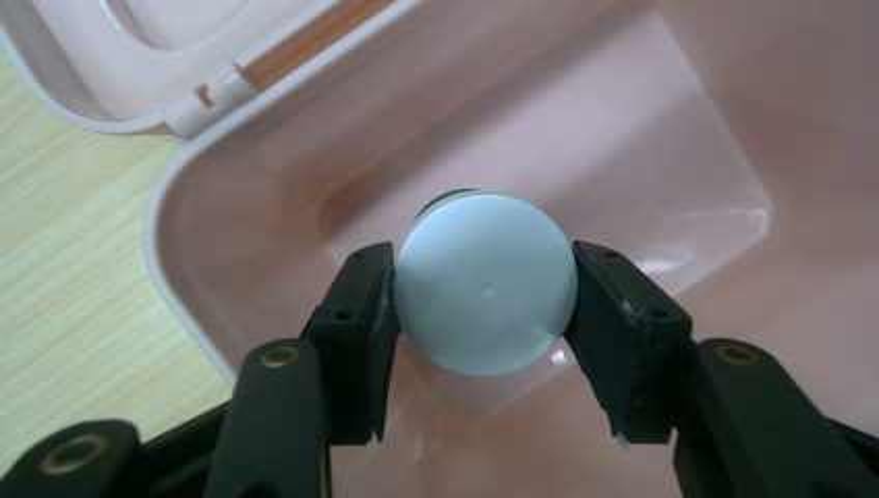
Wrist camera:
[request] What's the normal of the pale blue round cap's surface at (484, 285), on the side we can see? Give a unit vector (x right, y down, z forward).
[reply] [0.03, 0.14, -0.99]
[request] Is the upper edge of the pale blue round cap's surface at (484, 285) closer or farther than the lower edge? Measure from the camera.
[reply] Closer.
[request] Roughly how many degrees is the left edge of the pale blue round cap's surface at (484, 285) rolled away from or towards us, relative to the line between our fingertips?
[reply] Towards by 2 deg.
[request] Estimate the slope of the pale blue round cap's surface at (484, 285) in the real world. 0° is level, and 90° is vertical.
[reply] 2 deg.
